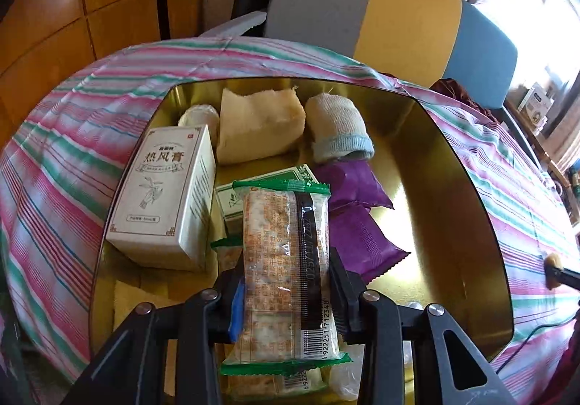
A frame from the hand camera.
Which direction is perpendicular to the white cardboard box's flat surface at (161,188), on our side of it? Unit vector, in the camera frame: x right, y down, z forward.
[0.12, -0.55, -0.83]
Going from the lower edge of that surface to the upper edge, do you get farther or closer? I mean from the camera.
farther
